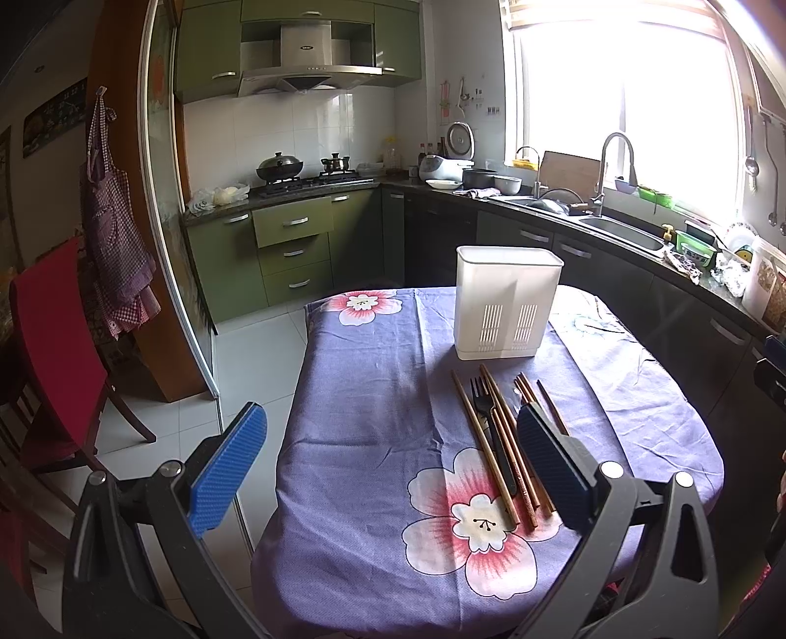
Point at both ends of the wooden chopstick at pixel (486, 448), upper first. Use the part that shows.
(452, 370) and (517, 525)
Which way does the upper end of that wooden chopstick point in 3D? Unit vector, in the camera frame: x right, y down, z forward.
[-0.15, -0.52, 0.84]
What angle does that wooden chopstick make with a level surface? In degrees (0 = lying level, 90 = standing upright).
0 degrees
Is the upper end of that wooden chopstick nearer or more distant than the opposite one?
More distant
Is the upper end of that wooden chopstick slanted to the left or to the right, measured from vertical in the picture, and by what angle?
Left by 23 degrees
